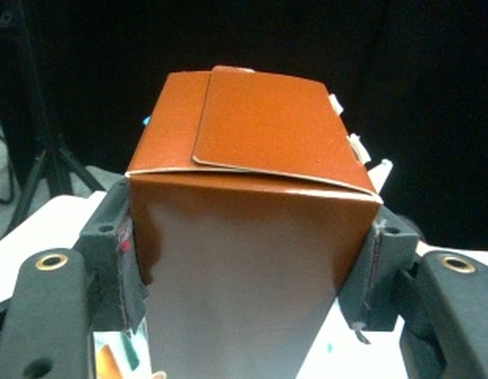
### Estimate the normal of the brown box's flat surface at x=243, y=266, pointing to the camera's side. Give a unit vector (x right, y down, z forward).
[0.04, 0.56, -0.83]

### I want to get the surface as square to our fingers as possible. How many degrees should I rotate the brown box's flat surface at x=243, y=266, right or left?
turn it 4 degrees right

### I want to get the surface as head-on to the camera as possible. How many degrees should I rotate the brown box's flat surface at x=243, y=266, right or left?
turn it 3 degrees left

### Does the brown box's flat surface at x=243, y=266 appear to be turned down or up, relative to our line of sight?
down

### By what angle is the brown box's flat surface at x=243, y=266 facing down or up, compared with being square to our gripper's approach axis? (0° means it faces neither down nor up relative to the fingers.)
16 degrees down

